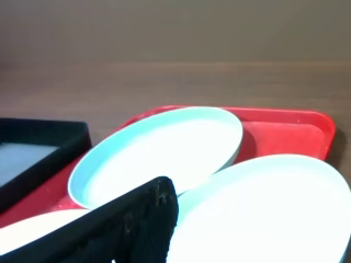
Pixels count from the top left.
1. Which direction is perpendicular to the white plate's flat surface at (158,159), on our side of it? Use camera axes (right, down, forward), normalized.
[-0.29, -0.83, -0.49]
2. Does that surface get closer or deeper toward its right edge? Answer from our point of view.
Closer
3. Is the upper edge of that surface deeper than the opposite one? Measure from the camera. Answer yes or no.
Yes
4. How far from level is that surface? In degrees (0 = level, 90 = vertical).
0 deg
